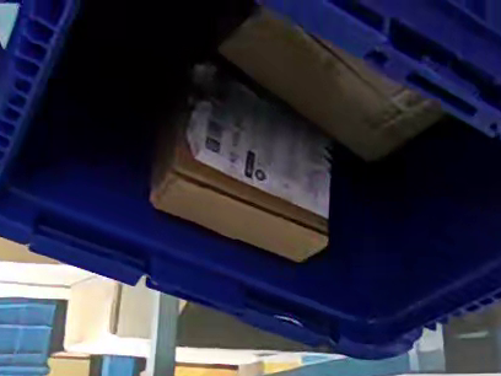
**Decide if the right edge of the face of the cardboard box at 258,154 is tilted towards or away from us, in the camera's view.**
Away

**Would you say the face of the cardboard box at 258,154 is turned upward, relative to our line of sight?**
Yes

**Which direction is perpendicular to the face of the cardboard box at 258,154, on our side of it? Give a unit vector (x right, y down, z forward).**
x=0.51, y=-0.51, z=-0.69

